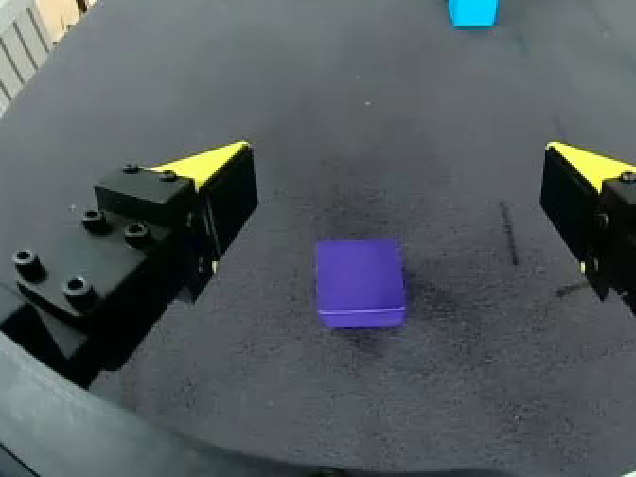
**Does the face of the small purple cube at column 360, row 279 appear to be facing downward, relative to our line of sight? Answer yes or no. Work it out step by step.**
Normal (right, down, forward): [-0.11, -0.39, -0.91]
Result: no

